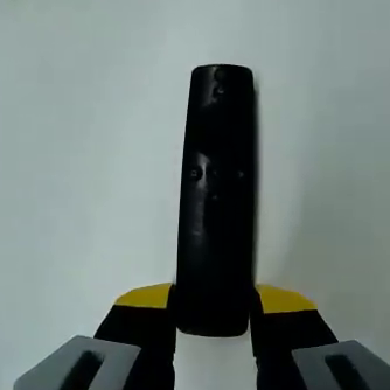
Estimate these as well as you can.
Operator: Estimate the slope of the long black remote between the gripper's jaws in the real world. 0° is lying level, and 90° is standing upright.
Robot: 0°
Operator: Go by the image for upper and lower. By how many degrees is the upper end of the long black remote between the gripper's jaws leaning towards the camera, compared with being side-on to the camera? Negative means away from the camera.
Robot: -6
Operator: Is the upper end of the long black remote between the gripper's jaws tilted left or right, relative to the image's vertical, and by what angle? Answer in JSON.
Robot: {"direction": "right", "degrees": 3}
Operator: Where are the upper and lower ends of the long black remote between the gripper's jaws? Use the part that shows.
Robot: <225, 65> and <212, 336>
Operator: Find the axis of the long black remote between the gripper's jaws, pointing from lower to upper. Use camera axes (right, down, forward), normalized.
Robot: x=0.06, y=-0.99, z=0.10
